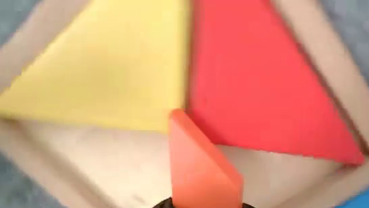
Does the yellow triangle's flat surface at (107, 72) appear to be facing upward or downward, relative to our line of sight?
Down
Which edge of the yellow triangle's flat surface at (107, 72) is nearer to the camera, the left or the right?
Right
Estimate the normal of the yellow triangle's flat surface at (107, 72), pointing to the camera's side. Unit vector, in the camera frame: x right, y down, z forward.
(-0.11, 0.24, -0.97)
